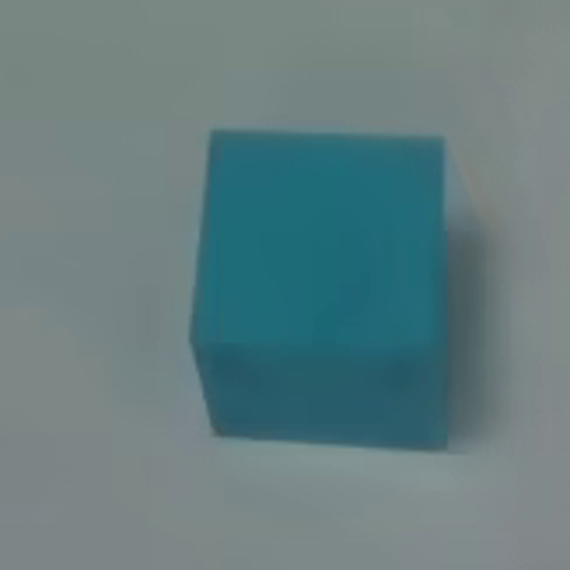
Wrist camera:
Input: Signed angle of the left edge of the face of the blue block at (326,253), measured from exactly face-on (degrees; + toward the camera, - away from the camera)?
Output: -3
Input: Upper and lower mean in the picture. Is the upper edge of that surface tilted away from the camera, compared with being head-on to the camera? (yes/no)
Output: Yes.
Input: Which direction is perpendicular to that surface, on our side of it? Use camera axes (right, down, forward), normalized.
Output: x=-0.07, y=-0.47, z=-0.88
